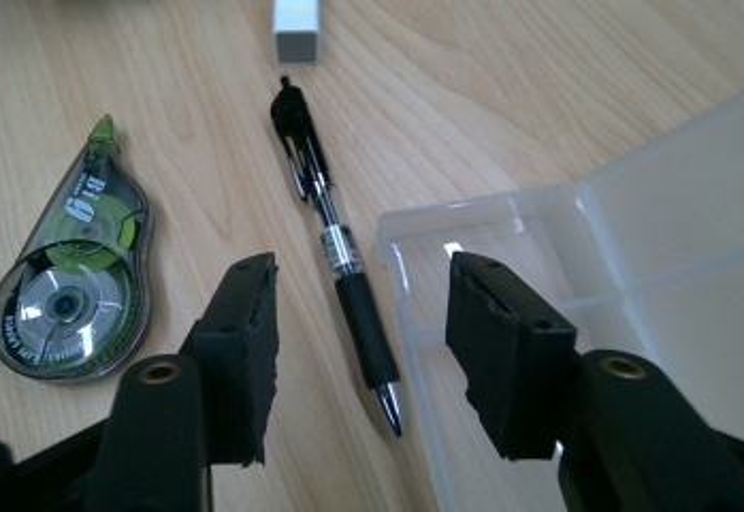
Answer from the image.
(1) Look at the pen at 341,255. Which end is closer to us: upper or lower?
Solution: Lower.
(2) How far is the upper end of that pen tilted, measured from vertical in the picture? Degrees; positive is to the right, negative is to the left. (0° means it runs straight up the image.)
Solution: -19
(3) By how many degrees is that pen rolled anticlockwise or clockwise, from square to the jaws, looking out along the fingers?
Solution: 23 deg anticlockwise.
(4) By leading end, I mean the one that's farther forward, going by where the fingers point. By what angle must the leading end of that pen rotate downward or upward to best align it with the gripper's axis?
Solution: Turn it 48 deg down.
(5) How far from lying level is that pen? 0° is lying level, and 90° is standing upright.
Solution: 2 deg.
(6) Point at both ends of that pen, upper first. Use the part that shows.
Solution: 279,79 and 403,433
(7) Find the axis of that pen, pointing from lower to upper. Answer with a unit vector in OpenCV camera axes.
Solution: x=-0.33, y=-0.87, z=0.36
